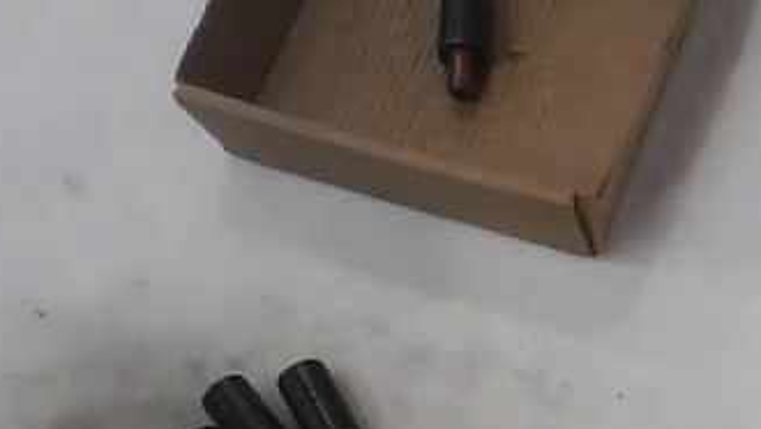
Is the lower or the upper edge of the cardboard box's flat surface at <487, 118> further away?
Upper
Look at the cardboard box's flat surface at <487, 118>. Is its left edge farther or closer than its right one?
Farther
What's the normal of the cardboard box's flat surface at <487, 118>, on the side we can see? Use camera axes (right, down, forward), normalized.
[-0.28, -0.48, -0.83]
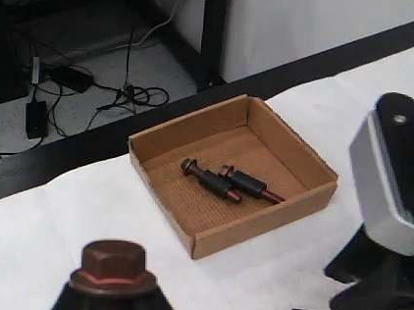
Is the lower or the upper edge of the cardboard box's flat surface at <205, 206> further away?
Upper
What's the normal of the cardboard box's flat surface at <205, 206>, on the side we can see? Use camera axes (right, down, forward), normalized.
[0.05, -0.70, -0.71]
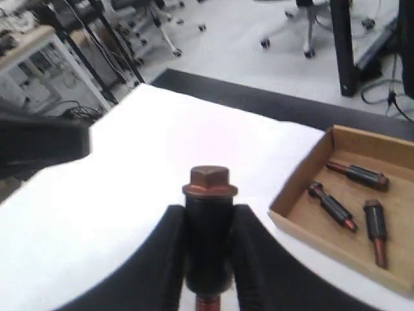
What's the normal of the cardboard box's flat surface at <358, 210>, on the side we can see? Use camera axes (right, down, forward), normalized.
[-0.35, -0.66, -0.66]
